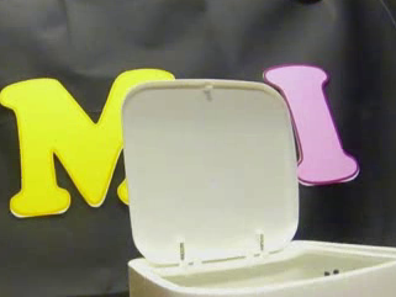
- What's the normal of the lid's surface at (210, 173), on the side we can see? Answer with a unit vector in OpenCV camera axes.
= (0.35, -0.13, -0.93)
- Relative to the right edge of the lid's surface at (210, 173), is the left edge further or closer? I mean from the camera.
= Closer.
